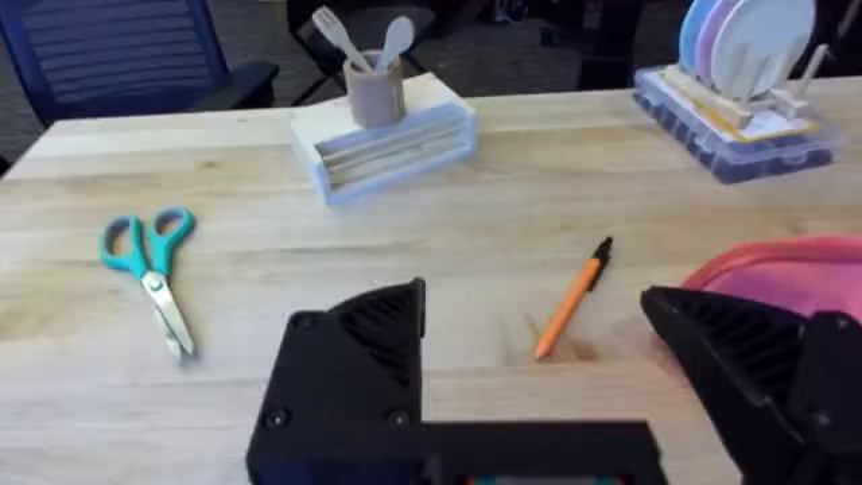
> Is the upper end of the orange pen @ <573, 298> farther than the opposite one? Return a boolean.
True
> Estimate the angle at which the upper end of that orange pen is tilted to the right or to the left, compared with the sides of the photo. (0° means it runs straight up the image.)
33° right.
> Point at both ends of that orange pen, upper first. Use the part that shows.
<613, 238> and <535, 358>
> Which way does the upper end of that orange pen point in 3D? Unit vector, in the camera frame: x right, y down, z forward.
(0.59, -0.61, 0.53)
